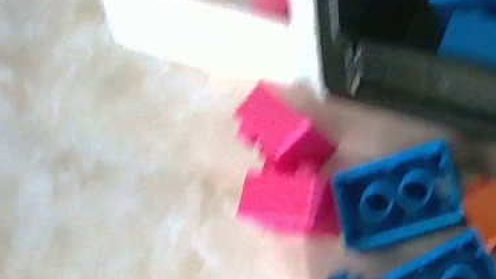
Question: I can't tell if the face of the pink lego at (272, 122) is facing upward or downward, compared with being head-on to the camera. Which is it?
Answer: up

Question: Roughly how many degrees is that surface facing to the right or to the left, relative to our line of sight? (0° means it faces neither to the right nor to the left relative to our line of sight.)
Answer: 32 degrees left

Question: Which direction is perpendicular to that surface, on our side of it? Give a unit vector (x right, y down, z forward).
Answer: [-0.53, -0.34, -0.78]

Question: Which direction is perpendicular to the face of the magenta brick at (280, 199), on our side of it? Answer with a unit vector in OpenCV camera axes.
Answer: [-0.53, -0.33, -0.78]

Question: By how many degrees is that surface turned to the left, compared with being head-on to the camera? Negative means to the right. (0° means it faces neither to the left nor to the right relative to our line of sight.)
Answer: 30

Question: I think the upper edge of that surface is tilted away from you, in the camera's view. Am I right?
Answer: yep

